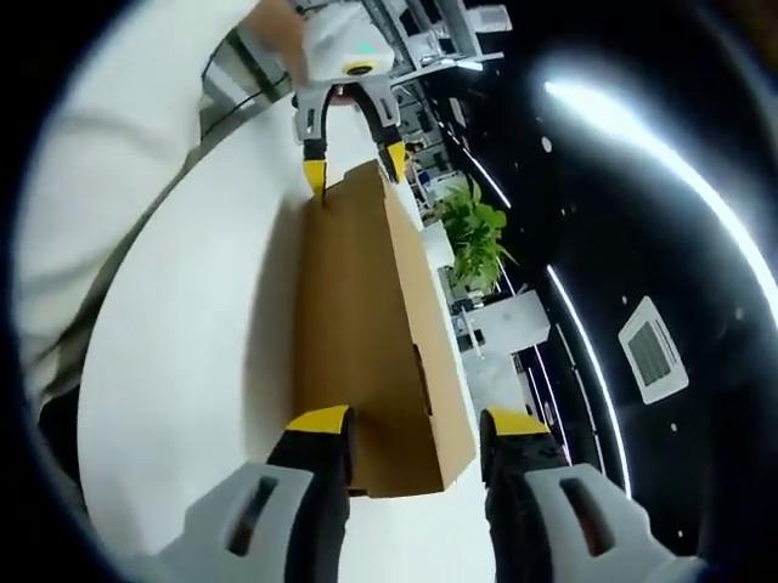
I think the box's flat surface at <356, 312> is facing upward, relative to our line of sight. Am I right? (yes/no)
yes
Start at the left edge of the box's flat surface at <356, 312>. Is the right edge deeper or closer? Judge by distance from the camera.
closer
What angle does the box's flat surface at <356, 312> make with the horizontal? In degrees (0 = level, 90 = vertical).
88 degrees
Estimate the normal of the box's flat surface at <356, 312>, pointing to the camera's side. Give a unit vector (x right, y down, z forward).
x=-0.48, y=-0.44, z=-0.76
